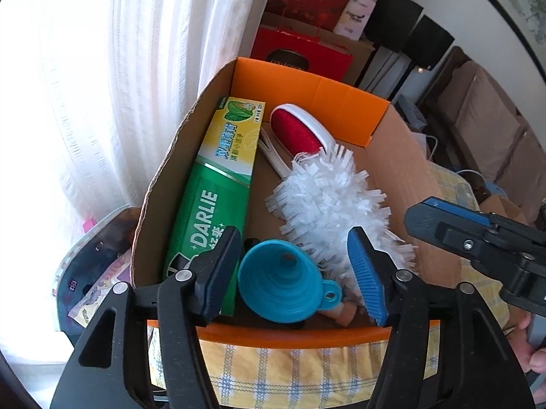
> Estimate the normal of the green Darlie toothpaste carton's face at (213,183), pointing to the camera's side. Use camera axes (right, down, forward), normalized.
x=0.19, y=-0.47, z=-0.86
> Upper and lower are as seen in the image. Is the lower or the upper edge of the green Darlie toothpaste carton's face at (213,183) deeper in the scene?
Upper
